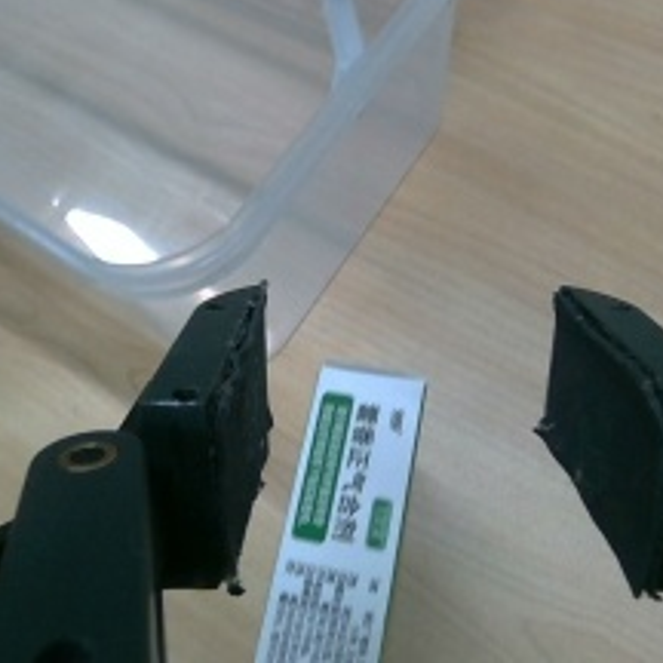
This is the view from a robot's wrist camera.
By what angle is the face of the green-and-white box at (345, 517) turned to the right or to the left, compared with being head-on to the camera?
To the left by 5°.
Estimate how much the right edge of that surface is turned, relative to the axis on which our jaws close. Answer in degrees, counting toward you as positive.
5
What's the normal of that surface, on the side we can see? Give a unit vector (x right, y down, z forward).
x=-0.10, y=-0.36, z=-0.93
